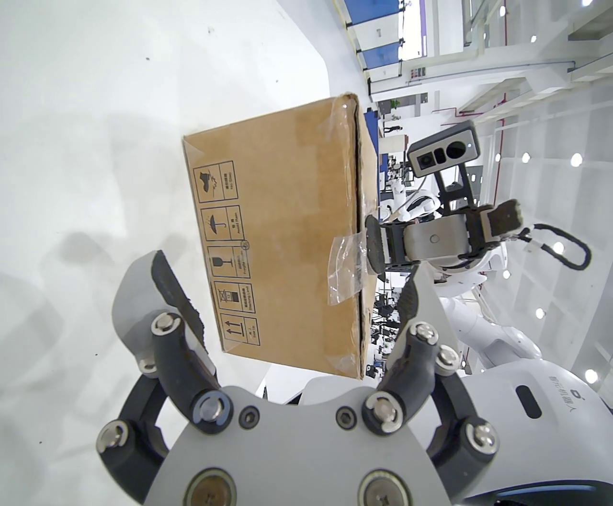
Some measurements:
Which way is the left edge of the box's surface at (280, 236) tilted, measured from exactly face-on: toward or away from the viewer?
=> Away
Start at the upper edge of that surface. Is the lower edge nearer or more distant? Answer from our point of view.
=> More distant
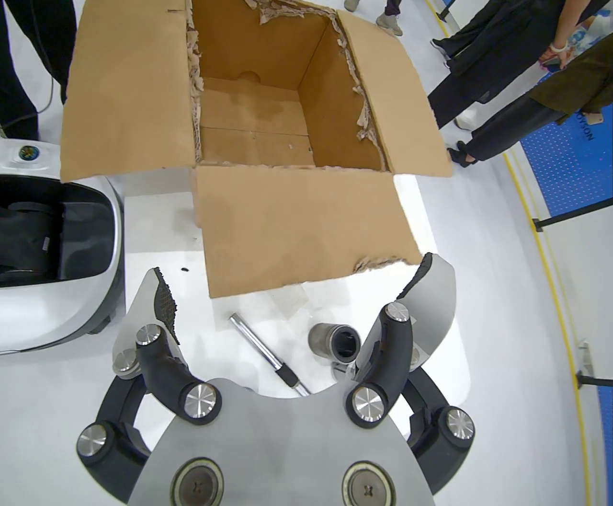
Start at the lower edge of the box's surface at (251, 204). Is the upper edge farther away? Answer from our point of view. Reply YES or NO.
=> YES
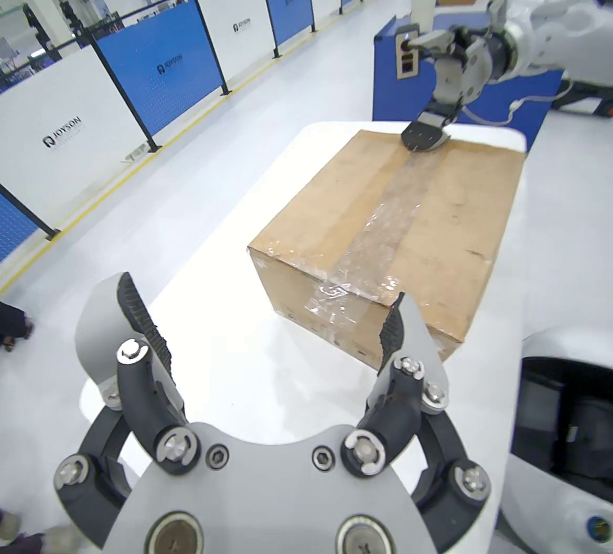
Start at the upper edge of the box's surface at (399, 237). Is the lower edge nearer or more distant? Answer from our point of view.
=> Nearer
